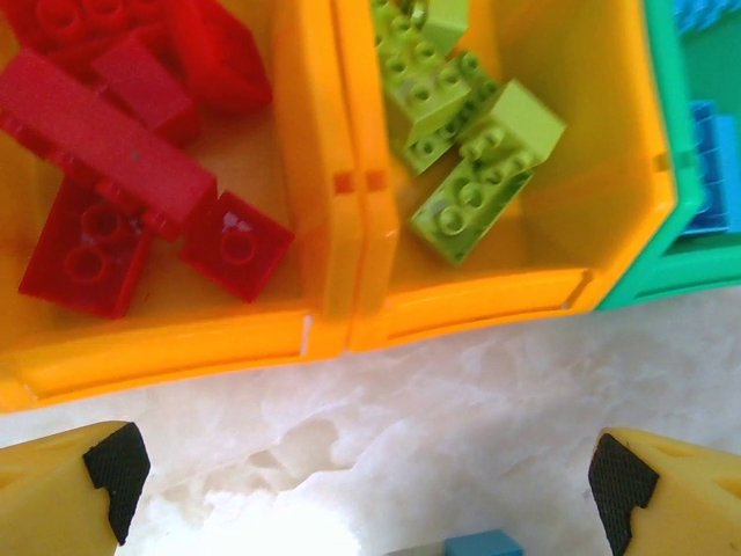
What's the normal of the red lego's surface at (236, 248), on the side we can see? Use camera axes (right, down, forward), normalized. x=0.32, y=-0.02, z=-0.95
